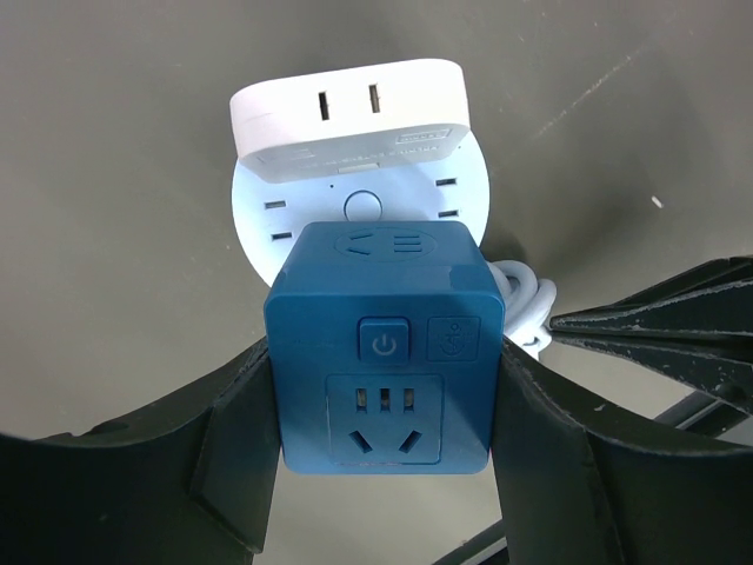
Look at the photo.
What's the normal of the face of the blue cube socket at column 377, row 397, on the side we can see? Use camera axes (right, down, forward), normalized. x=-0.03, y=0.35, z=-0.93
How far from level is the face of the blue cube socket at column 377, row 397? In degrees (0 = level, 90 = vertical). 6°
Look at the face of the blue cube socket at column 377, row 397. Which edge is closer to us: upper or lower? upper
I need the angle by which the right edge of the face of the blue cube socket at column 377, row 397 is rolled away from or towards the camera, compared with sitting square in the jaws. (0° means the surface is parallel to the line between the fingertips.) 0°
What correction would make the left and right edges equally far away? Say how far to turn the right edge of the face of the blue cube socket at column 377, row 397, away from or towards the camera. turn it away from the camera by 2°
